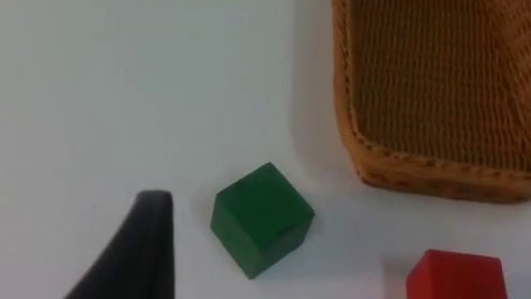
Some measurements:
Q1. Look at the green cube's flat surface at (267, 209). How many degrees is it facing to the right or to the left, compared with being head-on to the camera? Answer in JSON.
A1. {"direction": "right", "degrees": 10}

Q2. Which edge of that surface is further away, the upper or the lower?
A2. upper

